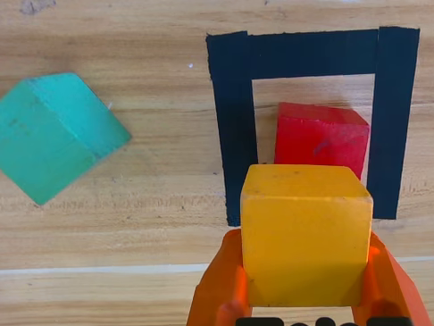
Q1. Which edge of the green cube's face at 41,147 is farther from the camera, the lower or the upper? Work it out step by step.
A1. Normal (right, down, forward): x=-0.17, y=0.30, z=-0.94
Result: the lower edge

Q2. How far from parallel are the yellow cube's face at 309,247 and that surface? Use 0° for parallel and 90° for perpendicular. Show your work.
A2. Normal (right, down, forward): x=-0.17, y=0.22, z=-0.96
Other normal: x=-0.17, y=0.30, z=-0.94
Result: 5°

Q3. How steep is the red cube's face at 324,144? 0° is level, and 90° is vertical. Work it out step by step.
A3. Normal (right, down, forward): x=-0.19, y=0.35, z=-0.92
Up: x=-0.17, y=0.30, z=-0.94
Result: 4°

